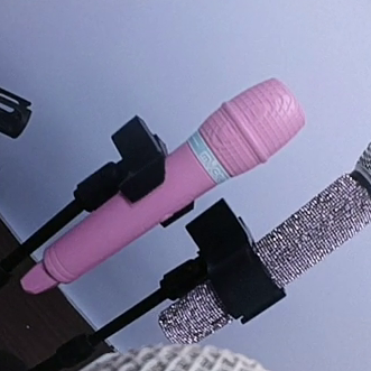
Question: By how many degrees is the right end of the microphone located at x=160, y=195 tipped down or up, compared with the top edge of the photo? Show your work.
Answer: Ends: right x=294, y=97; left x=26, y=292
Result: up by 36°

